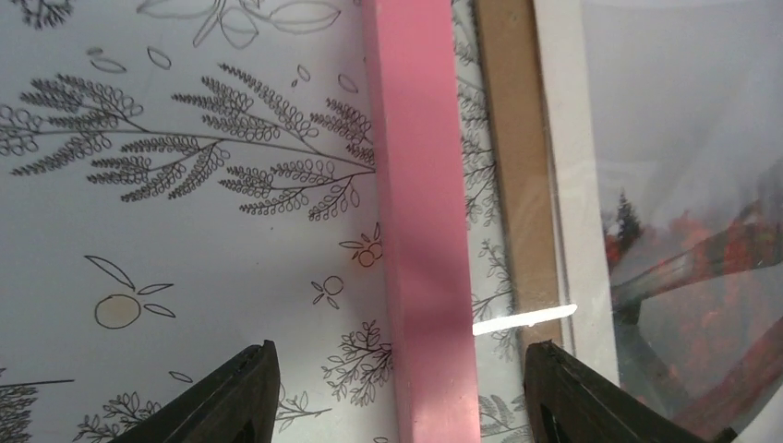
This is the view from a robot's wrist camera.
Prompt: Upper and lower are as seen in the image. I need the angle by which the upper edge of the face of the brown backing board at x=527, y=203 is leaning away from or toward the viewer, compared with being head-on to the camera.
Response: toward the viewer by 2 degrees

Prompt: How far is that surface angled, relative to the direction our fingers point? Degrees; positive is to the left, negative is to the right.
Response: -29

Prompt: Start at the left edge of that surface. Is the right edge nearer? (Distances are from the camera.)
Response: no

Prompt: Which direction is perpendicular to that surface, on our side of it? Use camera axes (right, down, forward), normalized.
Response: [0.45, 0.07, -0.89]

